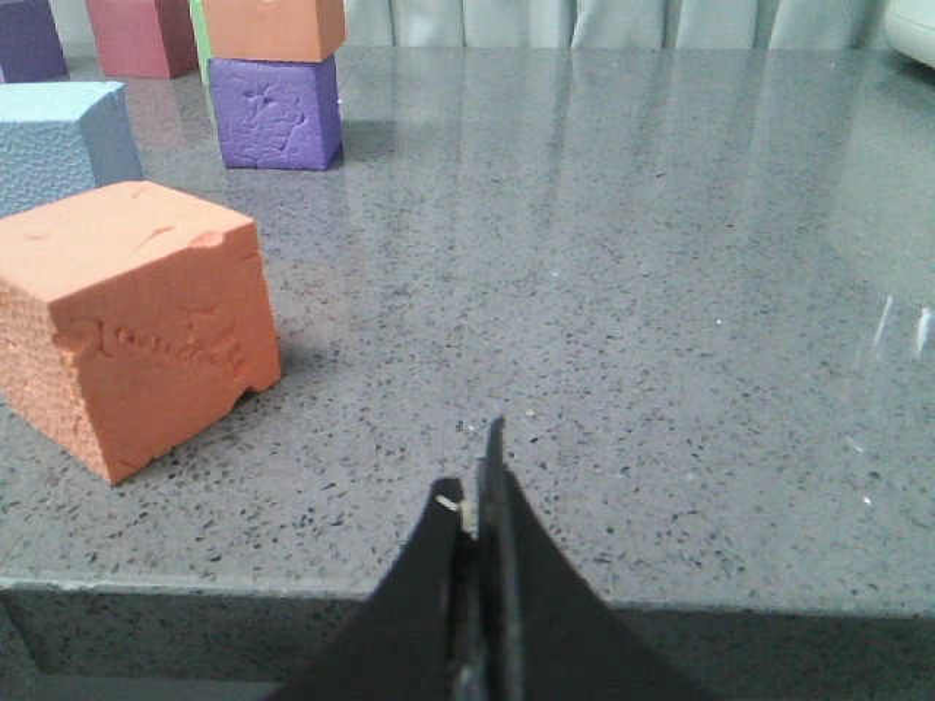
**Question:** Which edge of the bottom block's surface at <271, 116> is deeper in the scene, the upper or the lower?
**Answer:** The lower edge.

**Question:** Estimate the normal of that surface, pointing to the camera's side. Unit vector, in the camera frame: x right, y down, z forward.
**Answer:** (-0.06, 0.57, -0.82)

